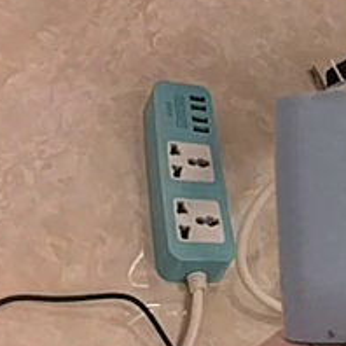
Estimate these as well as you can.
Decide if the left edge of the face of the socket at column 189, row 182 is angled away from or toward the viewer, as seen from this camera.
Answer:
toward
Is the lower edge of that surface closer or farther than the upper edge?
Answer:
closer
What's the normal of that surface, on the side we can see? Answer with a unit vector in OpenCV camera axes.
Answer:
(0.24, -0.58, -0.78)
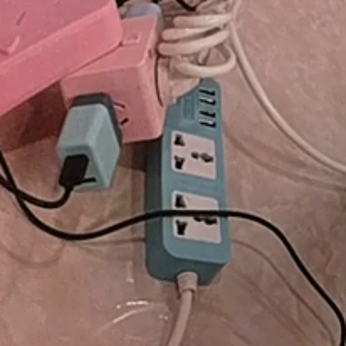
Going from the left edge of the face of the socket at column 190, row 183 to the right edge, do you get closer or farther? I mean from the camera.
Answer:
farther
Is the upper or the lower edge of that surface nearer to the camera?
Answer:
lower
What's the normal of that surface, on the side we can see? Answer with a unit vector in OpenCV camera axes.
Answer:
(0.37, -0.55, -0.75)
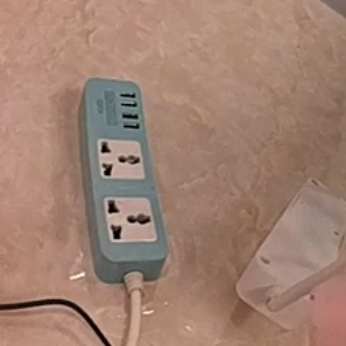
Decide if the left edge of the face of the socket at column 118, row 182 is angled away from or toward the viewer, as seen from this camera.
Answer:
toward
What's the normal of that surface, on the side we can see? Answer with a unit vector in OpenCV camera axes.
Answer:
(0.25, -0.59, -0.77)
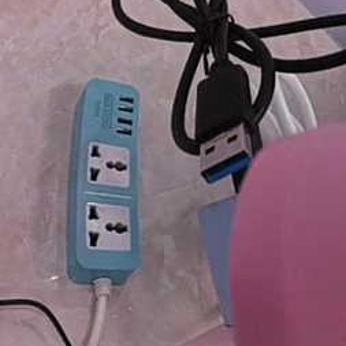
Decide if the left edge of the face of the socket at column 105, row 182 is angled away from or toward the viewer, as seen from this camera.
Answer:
toward
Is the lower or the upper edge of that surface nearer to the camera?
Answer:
lower
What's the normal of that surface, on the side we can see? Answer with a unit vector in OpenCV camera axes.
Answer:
(0.40, -0.47, -0.79)
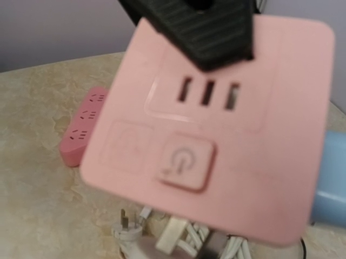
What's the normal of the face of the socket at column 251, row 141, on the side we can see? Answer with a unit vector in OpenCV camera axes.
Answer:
(-0.28, -0.31, -0.91)
